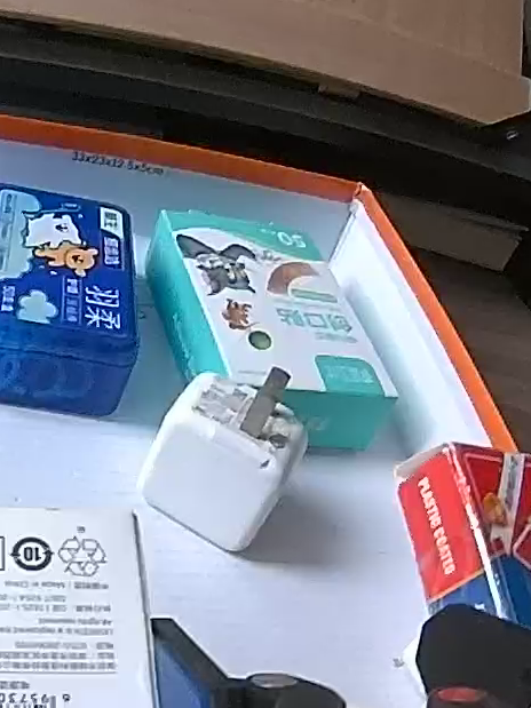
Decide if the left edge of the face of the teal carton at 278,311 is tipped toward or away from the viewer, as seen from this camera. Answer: Toward.
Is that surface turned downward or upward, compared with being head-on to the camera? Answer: Up.
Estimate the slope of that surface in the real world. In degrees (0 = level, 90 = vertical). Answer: 0 deg.
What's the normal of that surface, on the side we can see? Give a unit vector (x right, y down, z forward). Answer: x=0.38, y=-0.72, z=-0.59
